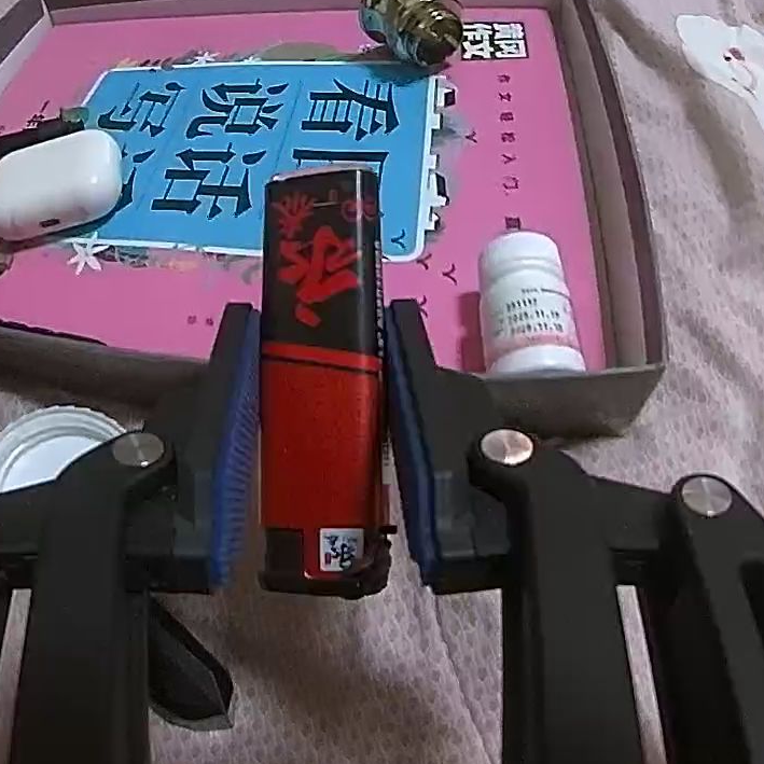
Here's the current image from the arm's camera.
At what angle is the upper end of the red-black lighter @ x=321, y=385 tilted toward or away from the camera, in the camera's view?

away from the camera by 7 degrees

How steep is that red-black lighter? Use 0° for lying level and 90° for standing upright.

18 degrees

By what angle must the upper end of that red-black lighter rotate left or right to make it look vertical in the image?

turn it right by 2 degrees

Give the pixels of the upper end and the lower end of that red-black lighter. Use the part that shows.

x=312, y=168 and x=331, y=600

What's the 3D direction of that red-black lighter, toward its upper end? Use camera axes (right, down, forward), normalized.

(-0.07, -0.99, 0.11)

